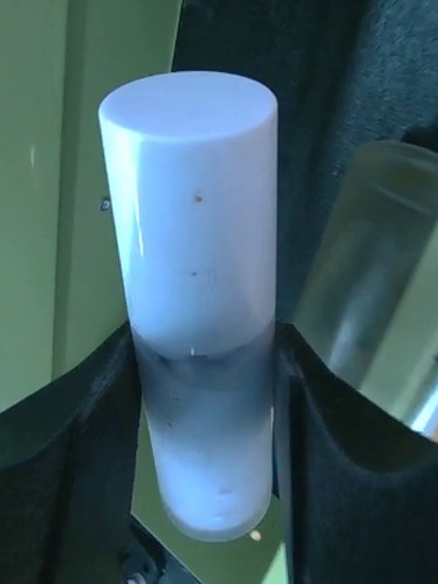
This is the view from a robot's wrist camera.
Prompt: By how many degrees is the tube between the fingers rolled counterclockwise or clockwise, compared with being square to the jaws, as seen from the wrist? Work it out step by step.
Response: Ends: upper (184, 72); lower (217, 541)
Axis, lower to upper (right, down, forward): (-0.04, -0.80, -0.60)
Fingers: (0.02, -0.80, 0.60)
Result: CCW by 1 degree

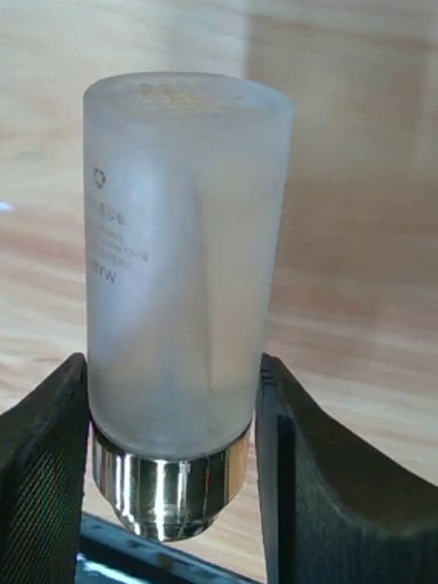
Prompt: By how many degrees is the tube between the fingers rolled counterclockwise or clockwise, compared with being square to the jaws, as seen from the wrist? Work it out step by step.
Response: Ends: upper (184, 73); lower (166, 540)
Axis, lower to upper (right, down, forward): (0.06, -0.90, -0.43)
Fingers: (-0.01, -0.77, 0.64)
Result: CW by 3 degrees

